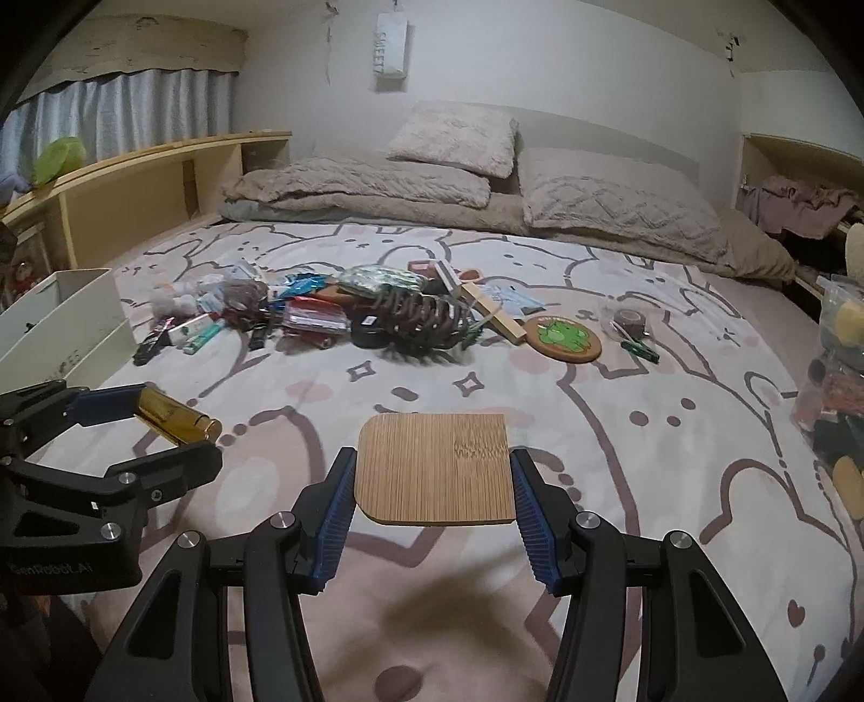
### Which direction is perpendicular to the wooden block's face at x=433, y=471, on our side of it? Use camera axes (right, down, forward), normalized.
x=0.05, y=-0.68, z=-0.73

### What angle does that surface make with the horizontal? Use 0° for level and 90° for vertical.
14°.

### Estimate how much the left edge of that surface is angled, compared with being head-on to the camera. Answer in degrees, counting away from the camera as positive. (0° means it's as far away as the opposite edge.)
-3

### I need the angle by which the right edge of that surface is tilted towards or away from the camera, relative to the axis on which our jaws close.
Away by 3°.

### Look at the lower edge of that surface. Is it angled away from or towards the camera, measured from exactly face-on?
Towards.

